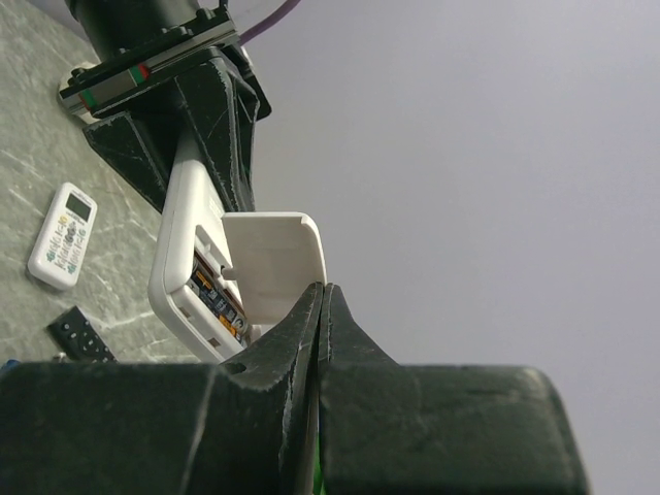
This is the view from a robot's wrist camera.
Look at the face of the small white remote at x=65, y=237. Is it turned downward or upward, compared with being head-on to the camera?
up

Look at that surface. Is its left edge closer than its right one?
yes

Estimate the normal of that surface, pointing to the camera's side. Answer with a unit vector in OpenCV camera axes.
[0.90, -0.38, -0.21]

